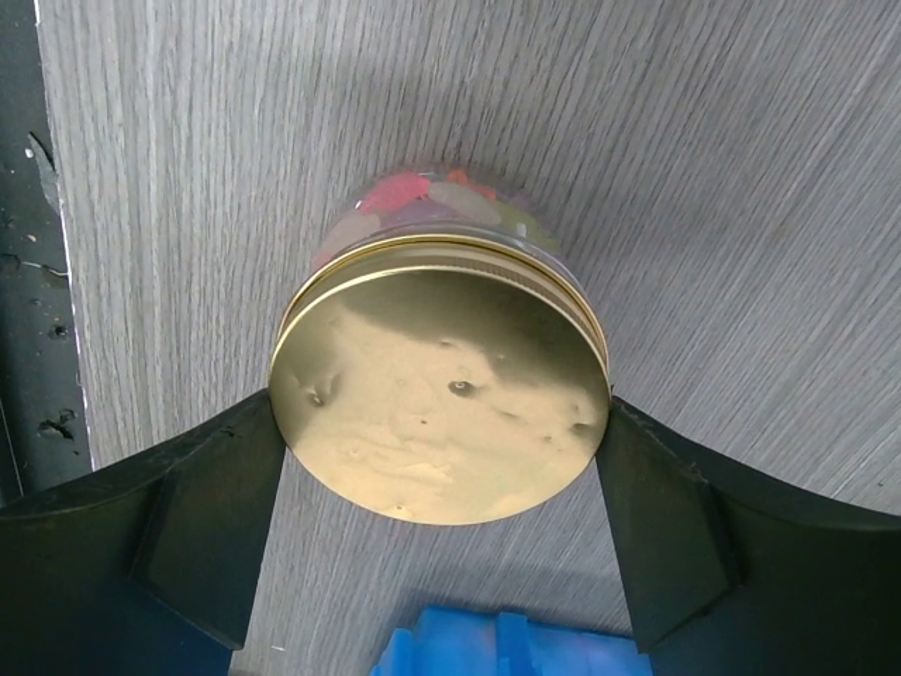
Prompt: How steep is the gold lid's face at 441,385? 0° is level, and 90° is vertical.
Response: 4°

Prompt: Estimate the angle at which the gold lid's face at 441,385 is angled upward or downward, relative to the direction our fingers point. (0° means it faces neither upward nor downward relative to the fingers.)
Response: 18° up

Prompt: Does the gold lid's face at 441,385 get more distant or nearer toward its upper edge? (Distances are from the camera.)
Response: nearer

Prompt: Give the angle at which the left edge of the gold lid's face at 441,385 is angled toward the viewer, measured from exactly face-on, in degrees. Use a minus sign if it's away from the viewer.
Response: -5

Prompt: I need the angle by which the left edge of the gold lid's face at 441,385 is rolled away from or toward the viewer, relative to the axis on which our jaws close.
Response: 3° away

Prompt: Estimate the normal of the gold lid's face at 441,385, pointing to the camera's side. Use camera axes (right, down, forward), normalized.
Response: x=-0.05, y=0.52, z=-0.85

